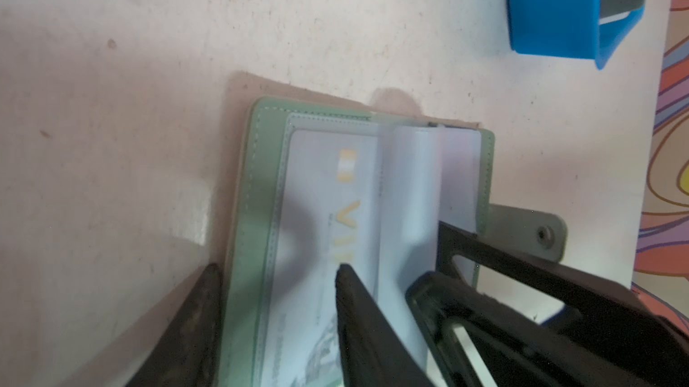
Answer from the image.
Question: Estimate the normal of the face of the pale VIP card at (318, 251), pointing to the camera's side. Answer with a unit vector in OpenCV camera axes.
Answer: [0.67, 0.28, -0.69]

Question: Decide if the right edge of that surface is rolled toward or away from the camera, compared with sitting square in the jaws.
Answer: away

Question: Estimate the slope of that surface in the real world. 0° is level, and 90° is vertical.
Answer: 1 degree

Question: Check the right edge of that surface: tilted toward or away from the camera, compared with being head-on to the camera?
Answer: away

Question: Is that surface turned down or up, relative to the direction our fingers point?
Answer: up

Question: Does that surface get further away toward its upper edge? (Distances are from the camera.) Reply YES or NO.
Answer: NO

